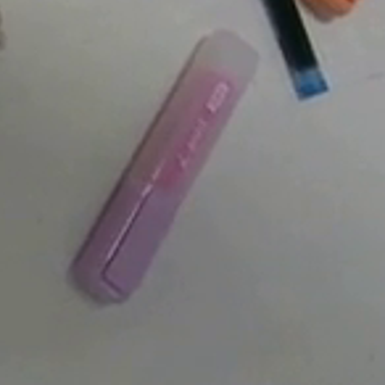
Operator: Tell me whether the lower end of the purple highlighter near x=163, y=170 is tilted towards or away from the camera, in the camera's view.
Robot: Towards
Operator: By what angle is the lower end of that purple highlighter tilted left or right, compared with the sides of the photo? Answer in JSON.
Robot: {"direction": "left", "degrees": 28}
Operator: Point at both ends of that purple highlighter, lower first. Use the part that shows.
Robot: x=95, y=300 and x=234, y=35
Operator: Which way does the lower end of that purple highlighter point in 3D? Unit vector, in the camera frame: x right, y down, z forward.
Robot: (-0.41, 0.85, -0.33)
